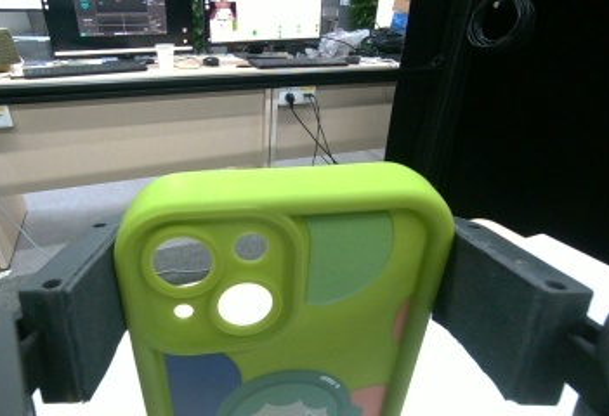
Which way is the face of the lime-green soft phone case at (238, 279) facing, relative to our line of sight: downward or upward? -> down
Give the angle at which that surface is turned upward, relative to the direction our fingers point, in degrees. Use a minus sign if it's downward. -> -4
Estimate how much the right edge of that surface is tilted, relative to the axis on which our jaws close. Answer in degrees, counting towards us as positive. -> -5
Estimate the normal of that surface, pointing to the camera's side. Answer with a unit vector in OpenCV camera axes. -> x=0.23, y=0.37, z=-0.90
